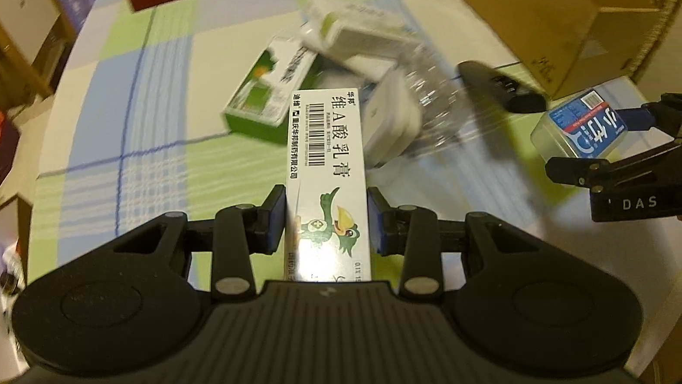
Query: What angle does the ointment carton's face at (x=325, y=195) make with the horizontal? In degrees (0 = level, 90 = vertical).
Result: 6 degrees
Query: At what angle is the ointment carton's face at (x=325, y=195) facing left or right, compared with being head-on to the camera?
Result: 3 degrees left
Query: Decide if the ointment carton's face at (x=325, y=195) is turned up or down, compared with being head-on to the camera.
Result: Up
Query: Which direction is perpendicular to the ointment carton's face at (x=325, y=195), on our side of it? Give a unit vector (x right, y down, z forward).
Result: (-0.01, -0.34, -0.94)
